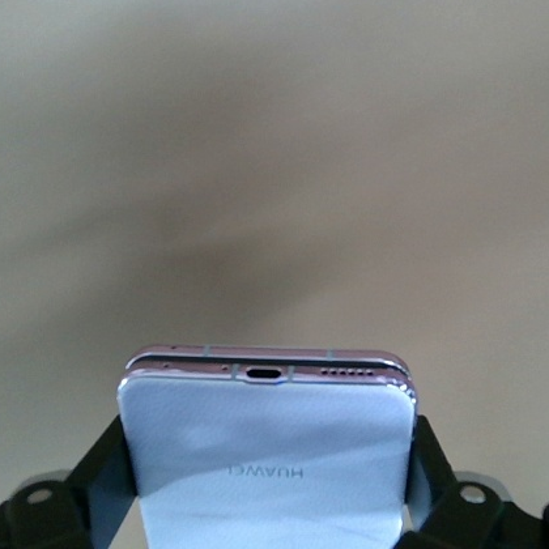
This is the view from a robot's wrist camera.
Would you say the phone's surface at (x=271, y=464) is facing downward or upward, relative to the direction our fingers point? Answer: down
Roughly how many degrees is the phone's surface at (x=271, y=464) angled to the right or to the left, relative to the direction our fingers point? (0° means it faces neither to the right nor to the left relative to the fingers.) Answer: 4° left
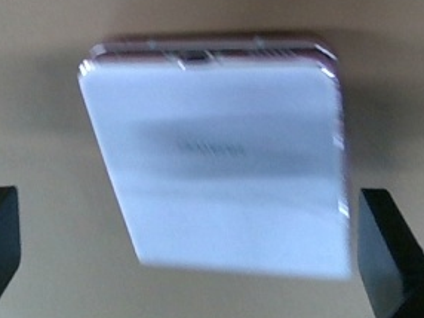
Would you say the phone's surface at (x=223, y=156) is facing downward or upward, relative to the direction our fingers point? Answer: down
